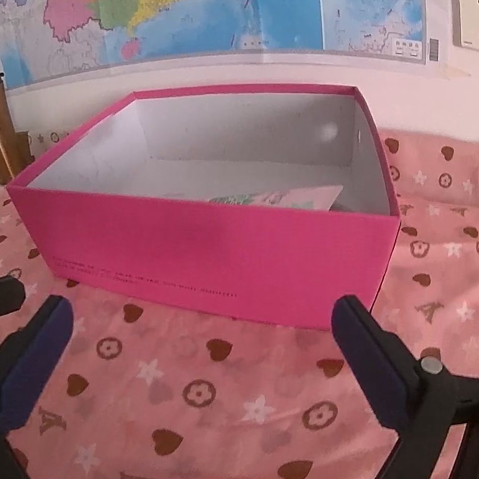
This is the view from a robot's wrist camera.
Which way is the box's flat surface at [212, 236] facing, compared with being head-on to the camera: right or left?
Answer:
left
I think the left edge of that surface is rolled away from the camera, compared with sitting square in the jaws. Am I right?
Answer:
yep
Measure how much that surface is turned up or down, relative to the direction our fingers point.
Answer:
down by 24 deg
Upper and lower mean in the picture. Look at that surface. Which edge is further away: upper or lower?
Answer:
lower
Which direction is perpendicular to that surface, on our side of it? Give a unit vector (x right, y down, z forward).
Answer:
(-0.24, 0.66, -0.72)
